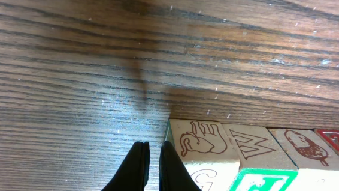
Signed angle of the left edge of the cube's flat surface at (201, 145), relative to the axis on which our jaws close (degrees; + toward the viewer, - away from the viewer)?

7

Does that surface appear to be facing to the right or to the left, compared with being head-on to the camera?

right

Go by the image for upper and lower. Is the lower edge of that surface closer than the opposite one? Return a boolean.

true

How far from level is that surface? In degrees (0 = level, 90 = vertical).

90 degrees

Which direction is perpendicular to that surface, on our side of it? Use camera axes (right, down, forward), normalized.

(0.18, -0.83, -0.53)

